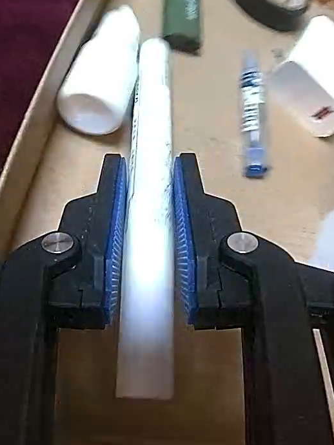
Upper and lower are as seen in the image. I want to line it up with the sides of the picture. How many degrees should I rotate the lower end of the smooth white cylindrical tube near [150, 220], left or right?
0°
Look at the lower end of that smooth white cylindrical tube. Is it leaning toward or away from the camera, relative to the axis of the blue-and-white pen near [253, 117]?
toward
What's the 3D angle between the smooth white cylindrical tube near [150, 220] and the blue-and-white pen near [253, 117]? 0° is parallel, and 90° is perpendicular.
18°
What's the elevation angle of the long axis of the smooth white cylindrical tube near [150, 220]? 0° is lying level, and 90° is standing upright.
15°
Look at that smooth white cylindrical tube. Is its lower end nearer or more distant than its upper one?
nearer
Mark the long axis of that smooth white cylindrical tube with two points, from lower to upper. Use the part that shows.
[148, 399] and [151, 38]
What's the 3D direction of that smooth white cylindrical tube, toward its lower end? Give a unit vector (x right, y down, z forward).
(0.02, 0.87, -0.49)
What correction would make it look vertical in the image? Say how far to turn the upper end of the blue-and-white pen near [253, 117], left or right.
turn it right by 3°
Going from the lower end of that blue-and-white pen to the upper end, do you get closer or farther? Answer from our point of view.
farther
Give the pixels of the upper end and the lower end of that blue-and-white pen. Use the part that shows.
[249, 55] and [255, 179]
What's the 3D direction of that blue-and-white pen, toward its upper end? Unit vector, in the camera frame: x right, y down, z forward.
(0.07, -0.97, 0.21)
